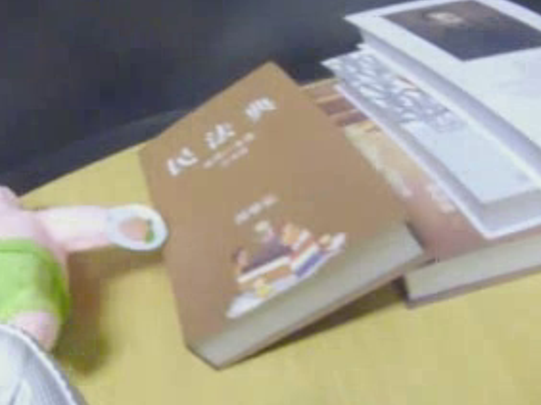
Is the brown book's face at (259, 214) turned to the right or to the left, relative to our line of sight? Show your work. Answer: Normal (right, down, forward): x=-0.54, y=-0.60, z=-0.60
Result: To the left.
